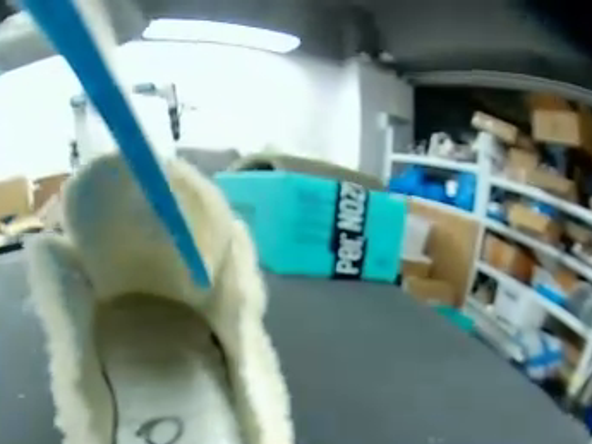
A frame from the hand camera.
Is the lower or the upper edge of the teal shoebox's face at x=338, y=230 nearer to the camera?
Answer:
the upper edge
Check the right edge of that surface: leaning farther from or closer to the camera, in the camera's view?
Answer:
farther from the camera
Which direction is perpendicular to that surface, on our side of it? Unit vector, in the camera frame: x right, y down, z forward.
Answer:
(0.48, 0.13, -0.87)
